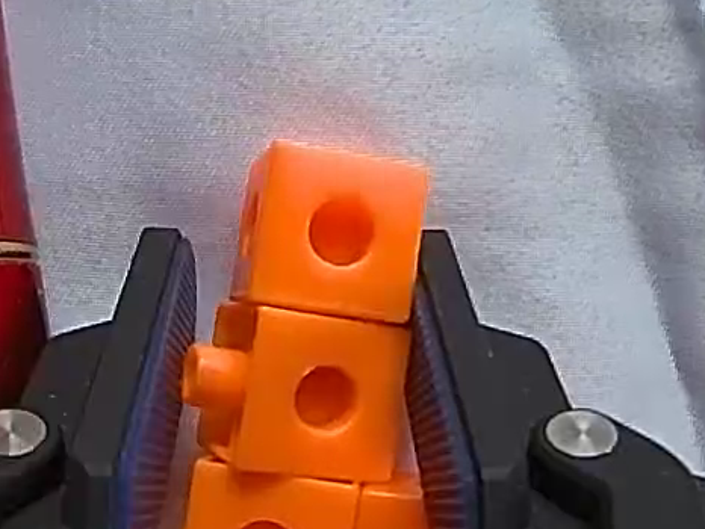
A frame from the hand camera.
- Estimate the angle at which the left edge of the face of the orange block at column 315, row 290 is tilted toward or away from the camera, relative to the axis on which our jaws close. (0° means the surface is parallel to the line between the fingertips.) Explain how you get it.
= Normal (right, down, forward): (0.13, -0.16, -0.98)
Line between the fingertips: (1.00, -0.01, 0.07)
Result: 4° toward
